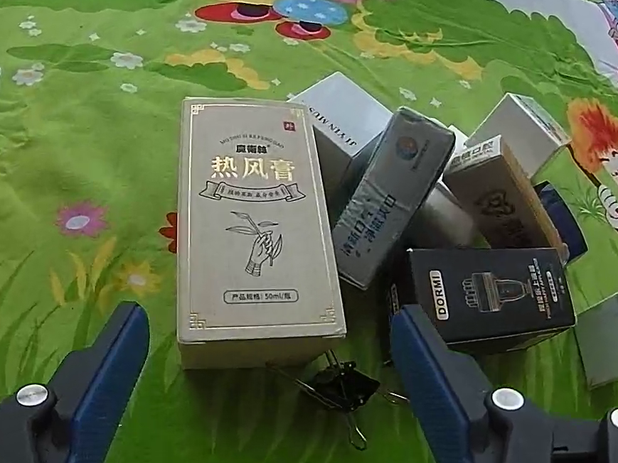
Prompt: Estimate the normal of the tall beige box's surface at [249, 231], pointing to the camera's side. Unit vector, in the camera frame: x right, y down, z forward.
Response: x=0.24, y=-0.44, z=-0.86

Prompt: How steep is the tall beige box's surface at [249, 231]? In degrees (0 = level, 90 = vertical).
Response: 2 degrees

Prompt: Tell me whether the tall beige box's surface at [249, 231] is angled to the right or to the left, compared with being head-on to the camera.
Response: to the right

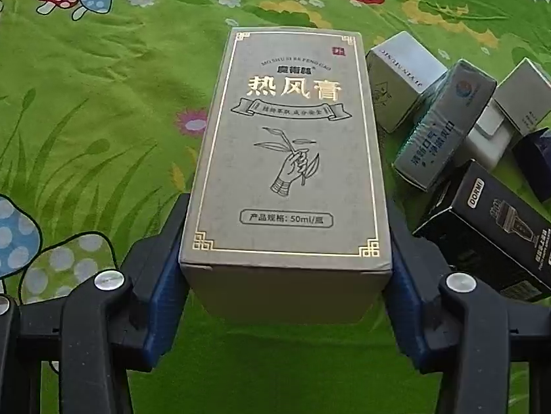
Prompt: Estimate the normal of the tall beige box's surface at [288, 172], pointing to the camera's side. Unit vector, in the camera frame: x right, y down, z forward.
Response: x=0.01, y=-0.48, z=-0.88

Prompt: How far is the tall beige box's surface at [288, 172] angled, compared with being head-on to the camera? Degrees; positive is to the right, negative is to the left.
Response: 3

